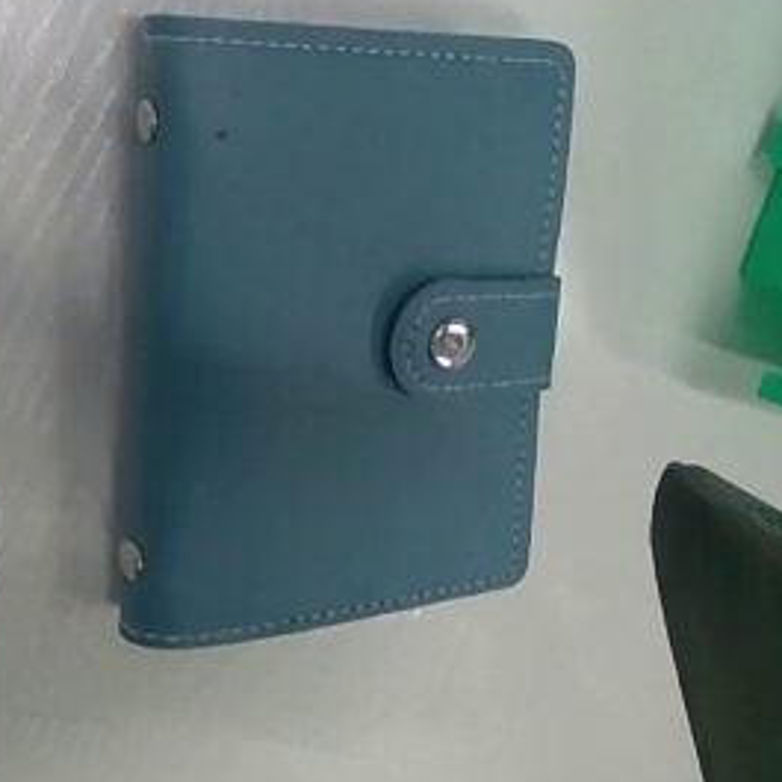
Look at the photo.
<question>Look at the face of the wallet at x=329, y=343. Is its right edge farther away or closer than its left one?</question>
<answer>farther away</answer>
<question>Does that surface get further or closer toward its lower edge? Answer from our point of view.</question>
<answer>further</answer>
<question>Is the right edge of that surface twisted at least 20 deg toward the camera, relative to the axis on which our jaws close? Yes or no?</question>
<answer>no</answer>
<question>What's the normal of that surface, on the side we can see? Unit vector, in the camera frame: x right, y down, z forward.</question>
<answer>x=0.50, y=0.26, z=-0.83</answer>
